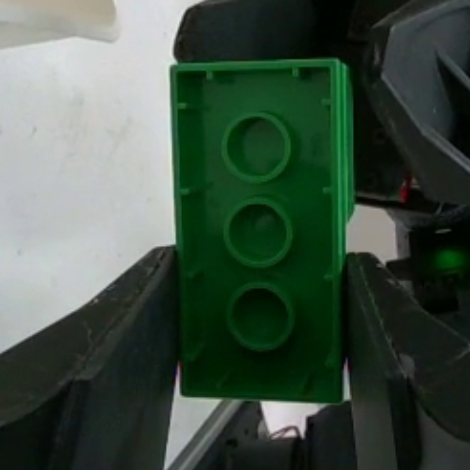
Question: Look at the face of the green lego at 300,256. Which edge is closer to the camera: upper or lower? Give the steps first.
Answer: Normal (right, down, forward): [-0.19, 0.11, -0.98]
Result: Upper

